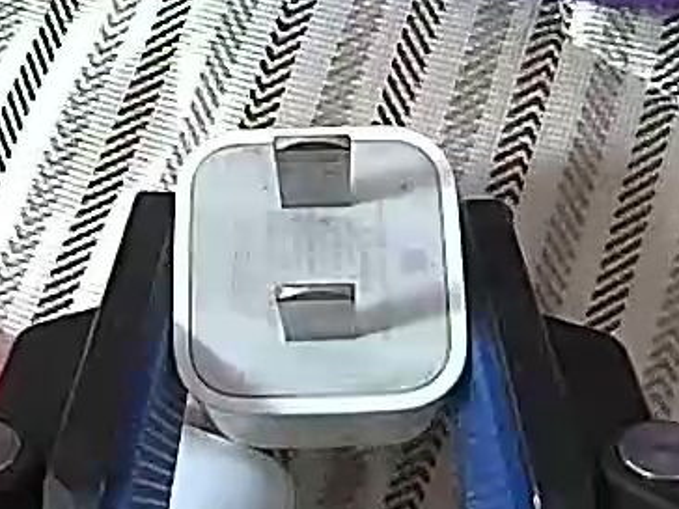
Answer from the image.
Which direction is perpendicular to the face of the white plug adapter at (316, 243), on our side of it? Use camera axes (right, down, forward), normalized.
(0.02, -0.44, -0.90)

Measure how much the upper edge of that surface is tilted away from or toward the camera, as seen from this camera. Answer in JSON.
{"direction": "away", "degrees": 26}

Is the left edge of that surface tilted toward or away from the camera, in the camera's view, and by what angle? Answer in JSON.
{"direction": "none", "degrees": 0}

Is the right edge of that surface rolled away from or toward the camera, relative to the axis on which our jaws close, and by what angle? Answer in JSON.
{"direction": "none", "degrees": 0}

